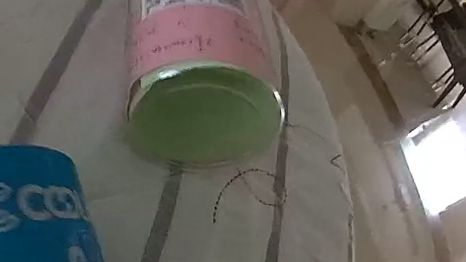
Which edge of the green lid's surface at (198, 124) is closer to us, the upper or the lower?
Upper
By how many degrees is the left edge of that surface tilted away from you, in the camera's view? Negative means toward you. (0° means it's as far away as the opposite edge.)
-6
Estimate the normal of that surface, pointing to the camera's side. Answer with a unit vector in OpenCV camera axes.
x=0.11, y=0.81, z=-0.57
